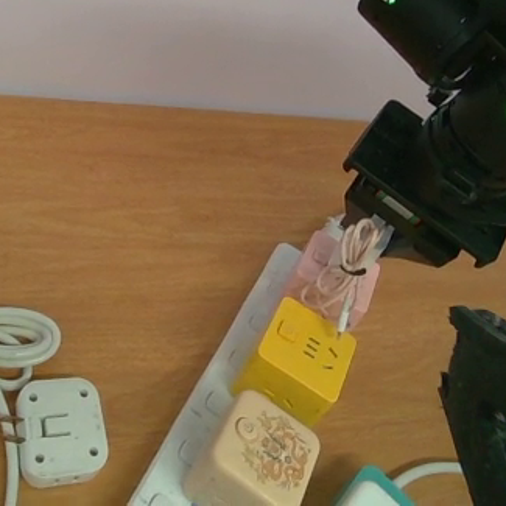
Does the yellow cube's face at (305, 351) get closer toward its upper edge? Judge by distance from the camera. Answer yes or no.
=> no
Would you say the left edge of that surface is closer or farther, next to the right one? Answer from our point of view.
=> closer
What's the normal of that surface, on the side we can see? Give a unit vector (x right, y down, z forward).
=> [0.35, -0.60, -0.72]
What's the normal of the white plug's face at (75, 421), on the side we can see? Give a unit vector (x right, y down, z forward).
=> [0.40, -0.63, -0.67]
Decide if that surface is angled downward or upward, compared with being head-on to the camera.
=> up
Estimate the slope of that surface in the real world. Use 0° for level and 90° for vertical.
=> 3 degrees
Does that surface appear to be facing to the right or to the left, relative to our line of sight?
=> right
